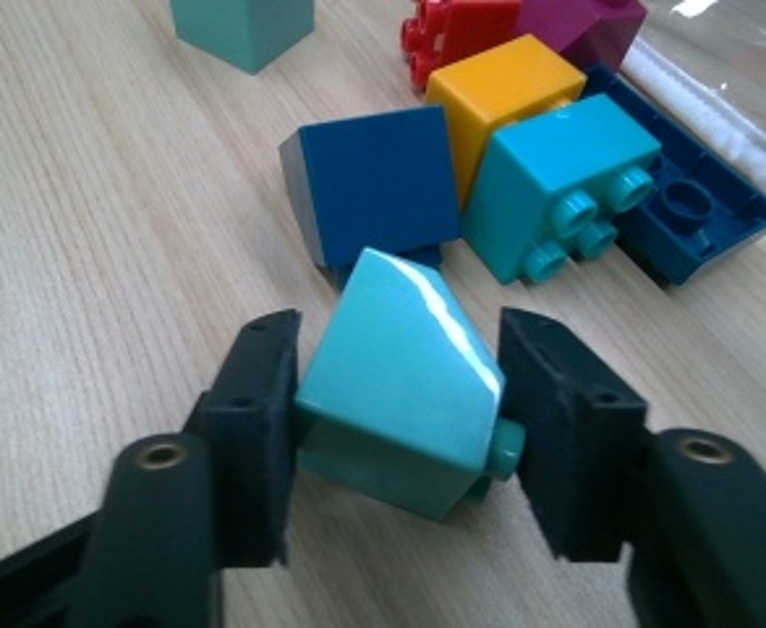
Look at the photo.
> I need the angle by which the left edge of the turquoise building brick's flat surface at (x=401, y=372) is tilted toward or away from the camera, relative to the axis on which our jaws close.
toward the camera by 3°
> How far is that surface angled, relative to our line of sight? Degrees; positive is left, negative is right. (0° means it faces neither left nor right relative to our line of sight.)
-9
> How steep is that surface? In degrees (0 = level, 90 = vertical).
0°
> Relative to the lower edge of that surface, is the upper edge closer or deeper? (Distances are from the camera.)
deeper
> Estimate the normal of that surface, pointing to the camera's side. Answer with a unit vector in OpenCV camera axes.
(0.11, -0.51, -0.85)
